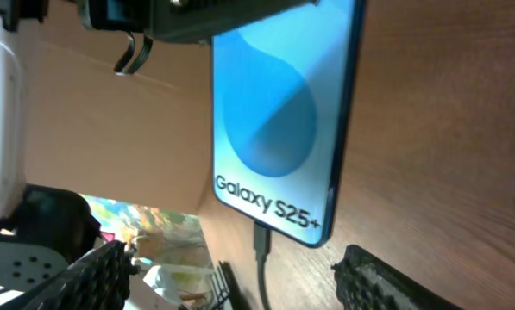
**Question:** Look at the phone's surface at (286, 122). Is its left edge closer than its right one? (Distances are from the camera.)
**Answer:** No

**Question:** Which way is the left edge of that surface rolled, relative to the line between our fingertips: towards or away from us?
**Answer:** Away from us

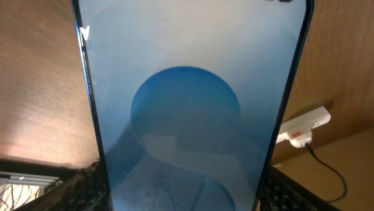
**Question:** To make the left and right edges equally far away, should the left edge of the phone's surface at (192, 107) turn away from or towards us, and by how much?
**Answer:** Turn it 2 degrees towards us

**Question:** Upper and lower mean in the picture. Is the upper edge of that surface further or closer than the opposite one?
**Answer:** Closer

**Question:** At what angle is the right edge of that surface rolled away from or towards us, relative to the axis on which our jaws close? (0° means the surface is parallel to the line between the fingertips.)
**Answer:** 3 degrees towards us

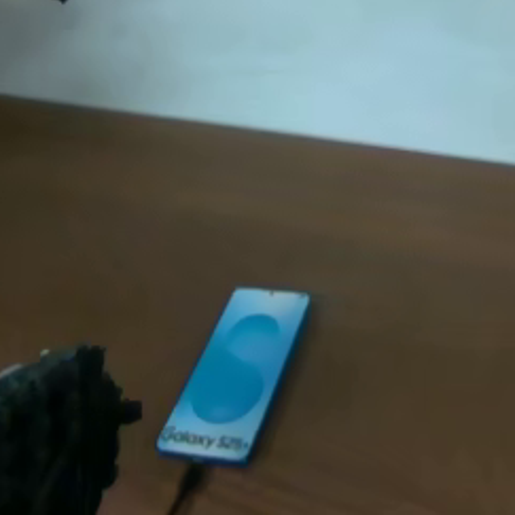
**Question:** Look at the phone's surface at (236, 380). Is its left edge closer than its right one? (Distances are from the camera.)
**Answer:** No

